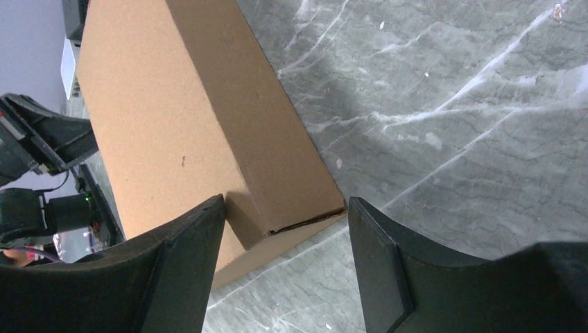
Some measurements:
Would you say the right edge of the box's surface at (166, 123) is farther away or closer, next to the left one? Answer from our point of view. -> Closer
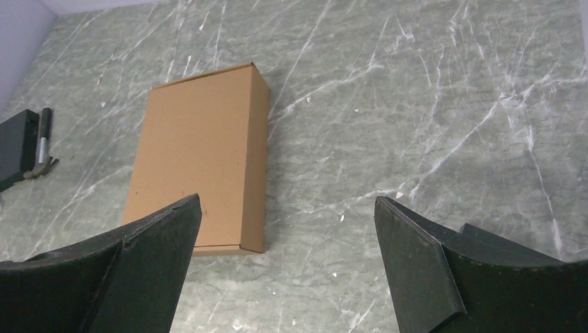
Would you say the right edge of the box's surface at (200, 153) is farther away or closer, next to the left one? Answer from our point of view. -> Closer
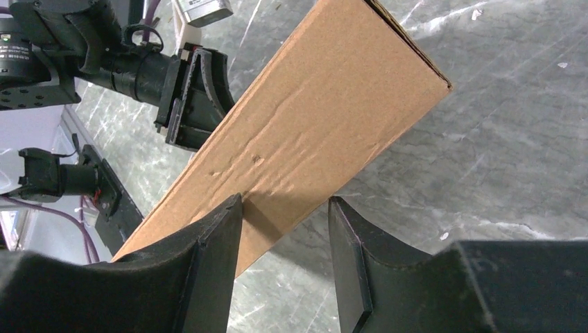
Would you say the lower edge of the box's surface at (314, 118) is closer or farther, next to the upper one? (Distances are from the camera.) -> Farther
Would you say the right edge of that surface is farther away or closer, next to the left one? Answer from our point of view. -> Closer
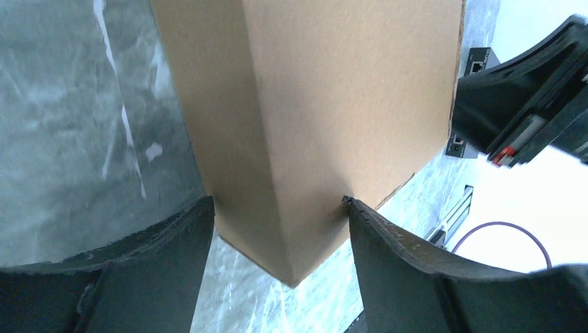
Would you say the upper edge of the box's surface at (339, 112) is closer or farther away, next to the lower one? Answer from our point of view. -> Closer
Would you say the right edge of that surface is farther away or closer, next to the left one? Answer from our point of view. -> Farther away
